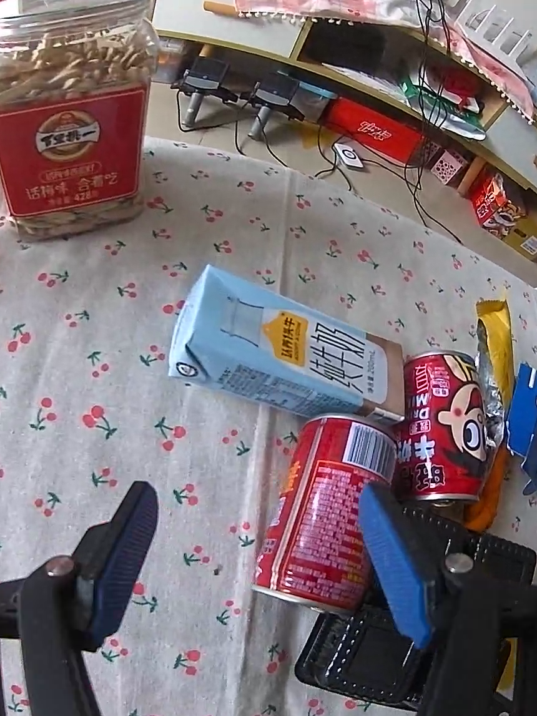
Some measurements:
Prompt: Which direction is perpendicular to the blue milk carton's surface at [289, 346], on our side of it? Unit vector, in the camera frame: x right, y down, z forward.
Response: (0.44, -0.42, -0.79)

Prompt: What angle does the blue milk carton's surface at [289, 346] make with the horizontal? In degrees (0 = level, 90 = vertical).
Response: 8°

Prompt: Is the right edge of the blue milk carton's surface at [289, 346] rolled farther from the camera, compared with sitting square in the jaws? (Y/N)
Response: Y

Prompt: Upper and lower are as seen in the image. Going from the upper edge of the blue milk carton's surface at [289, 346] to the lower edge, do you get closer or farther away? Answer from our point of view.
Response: closer

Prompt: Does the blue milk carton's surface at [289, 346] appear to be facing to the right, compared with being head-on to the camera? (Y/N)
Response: Y

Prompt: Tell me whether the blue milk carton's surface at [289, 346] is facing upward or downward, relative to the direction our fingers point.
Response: up

